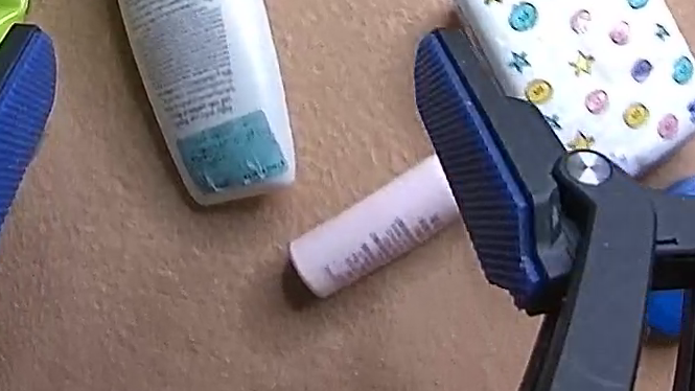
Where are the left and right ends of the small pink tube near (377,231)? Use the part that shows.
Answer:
(300,277) and (453,180)
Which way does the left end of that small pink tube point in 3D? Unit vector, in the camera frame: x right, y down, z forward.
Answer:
[-0.83, 0.54, 0.10]
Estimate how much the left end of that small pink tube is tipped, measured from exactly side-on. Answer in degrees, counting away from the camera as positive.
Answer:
6
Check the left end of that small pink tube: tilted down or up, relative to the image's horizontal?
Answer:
Down.
